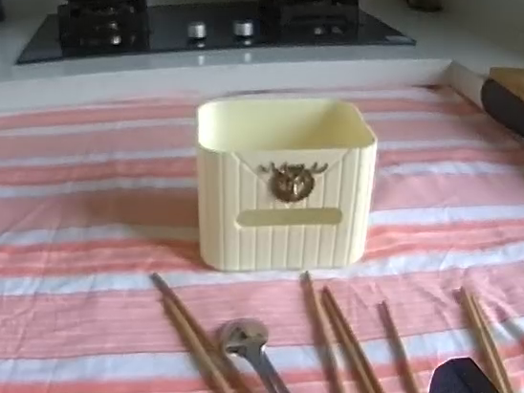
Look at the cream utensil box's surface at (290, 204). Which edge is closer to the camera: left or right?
The left edge
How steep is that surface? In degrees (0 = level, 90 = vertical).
90 deg
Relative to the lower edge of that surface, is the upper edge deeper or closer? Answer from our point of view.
Closer
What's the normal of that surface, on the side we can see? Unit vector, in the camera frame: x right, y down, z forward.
[0.09, 0.49, -0.87]
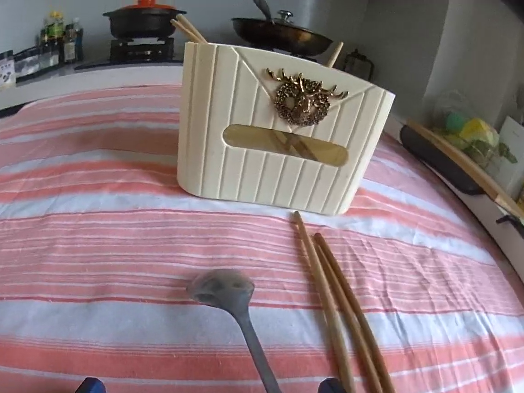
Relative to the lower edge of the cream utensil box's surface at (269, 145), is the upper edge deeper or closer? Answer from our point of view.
Closer
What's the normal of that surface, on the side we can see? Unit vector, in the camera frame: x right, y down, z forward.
[0.11, 0.53, -0.84]
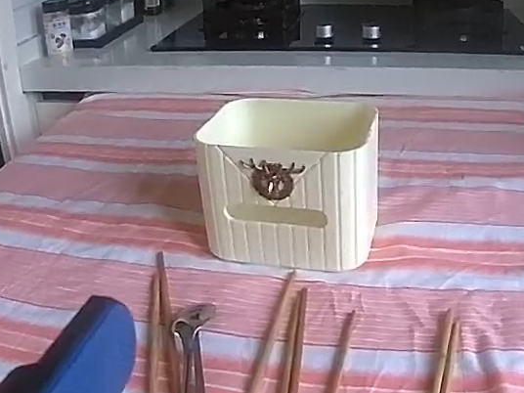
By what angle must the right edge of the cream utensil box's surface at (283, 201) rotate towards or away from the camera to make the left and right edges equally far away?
Turn it 17 deg away from the camera
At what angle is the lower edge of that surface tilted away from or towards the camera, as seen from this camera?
30 deg away from the camera
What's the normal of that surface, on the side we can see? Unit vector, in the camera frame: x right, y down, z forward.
[-0.29, 0.48, -0.83]
